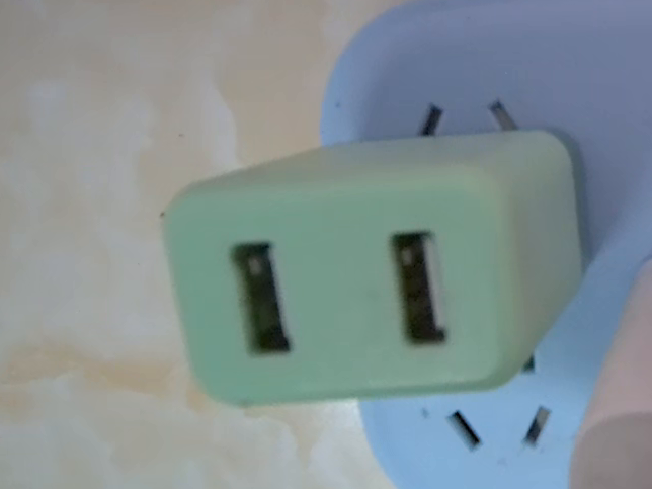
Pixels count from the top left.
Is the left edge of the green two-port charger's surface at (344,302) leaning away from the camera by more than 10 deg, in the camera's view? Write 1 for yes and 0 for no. 1
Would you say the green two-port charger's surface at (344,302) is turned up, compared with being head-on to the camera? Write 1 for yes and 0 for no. 0
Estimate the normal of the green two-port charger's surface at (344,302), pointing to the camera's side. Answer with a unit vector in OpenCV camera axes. (-0.41, 0.18, -0.89)
